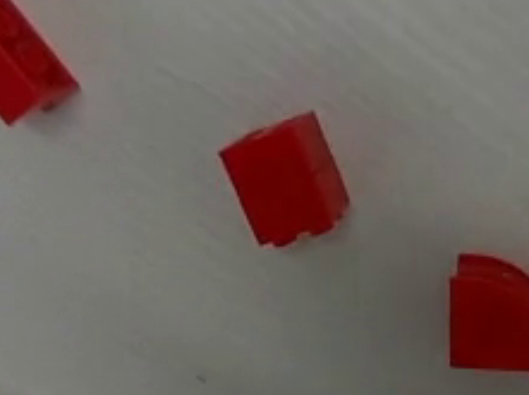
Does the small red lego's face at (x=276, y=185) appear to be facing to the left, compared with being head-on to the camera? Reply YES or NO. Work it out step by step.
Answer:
Normal (right, down, forward): x=-0.24, y=0.22, z=-0.94
Result: YES
